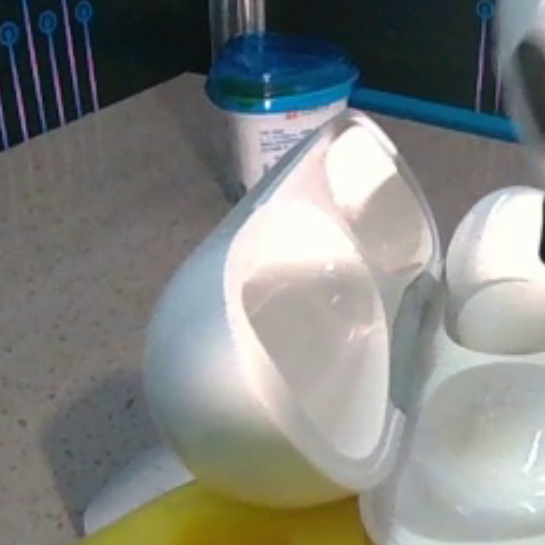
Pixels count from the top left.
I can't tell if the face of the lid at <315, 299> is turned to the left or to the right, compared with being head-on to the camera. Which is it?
to the right
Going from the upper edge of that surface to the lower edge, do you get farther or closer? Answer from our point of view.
closer
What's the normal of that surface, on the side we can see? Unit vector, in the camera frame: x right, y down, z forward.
(0.67, -0.43, -0.60)
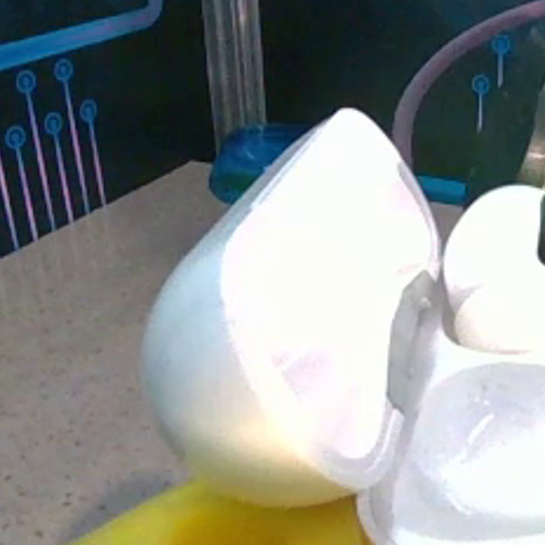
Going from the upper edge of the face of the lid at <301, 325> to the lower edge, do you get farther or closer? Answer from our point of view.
closer
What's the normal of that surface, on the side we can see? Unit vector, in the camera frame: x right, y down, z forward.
(0.76, -0.48, -0.43)
